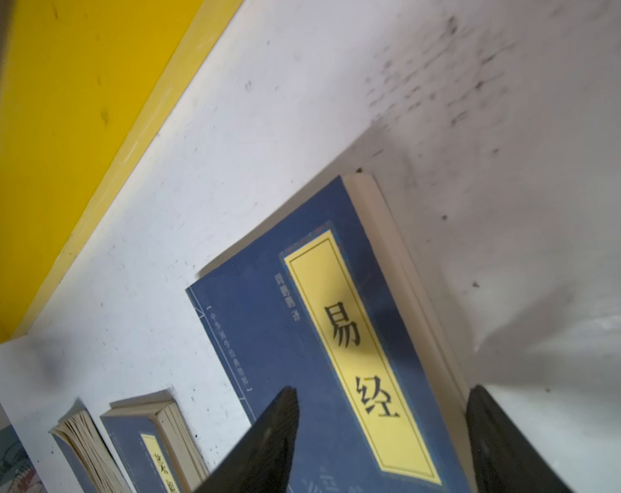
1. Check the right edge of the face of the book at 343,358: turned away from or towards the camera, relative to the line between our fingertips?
Towards the camera
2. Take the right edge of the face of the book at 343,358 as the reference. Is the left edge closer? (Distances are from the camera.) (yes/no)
No
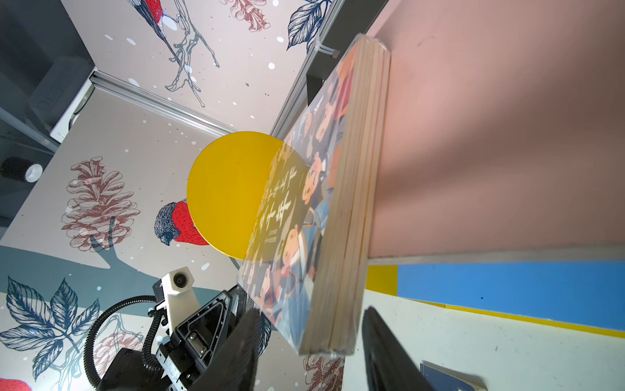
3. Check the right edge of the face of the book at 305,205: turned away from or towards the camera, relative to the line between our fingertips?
Towards the camera
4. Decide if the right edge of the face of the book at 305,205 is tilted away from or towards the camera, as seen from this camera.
Towards the camera
